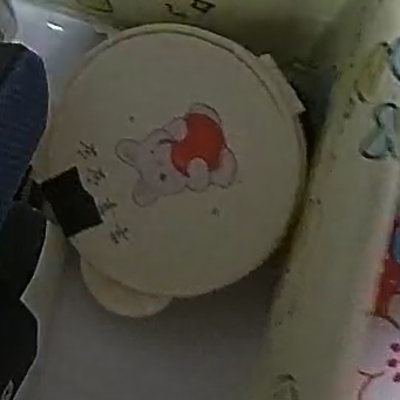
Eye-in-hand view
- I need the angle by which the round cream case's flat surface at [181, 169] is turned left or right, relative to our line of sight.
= left by 21 deg
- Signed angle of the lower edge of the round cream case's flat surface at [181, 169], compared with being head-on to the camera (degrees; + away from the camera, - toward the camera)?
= 3
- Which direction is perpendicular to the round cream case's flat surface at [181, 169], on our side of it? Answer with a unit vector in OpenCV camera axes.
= [-0.33, 0.09, -0.94]
